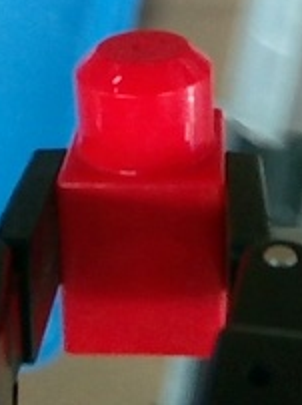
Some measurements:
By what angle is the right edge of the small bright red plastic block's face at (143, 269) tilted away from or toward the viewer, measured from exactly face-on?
Toward the viewer by 6°.
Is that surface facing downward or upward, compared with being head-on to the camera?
Downward.
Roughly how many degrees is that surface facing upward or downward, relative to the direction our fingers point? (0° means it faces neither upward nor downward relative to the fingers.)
Downward by 4°.
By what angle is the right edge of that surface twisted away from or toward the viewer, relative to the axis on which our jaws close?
Toward the viewer by 2°.
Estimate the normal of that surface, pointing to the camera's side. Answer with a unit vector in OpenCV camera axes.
[-0.08, 0.47, -0.88]
